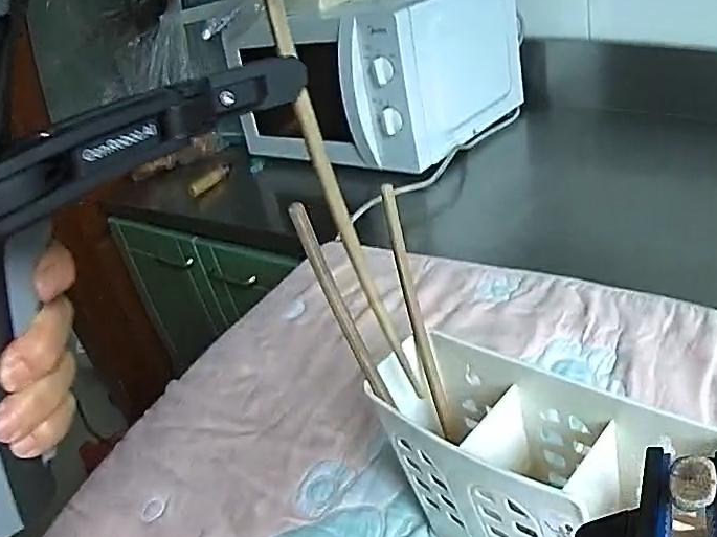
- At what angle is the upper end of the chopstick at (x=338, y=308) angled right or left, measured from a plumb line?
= 6 degrees left.
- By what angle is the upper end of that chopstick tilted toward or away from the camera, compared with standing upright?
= 3 degrees away.
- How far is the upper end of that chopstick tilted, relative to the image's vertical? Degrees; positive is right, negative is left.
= -25
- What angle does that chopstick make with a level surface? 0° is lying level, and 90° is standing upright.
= 83 degrees.
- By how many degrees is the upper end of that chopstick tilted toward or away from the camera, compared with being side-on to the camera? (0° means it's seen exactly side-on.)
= 29 degrees toward.
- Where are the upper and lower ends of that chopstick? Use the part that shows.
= (x=292, y=202) and (x=390, y=410)
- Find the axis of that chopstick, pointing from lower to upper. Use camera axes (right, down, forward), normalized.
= [-0.37, -0.82, -0.44]
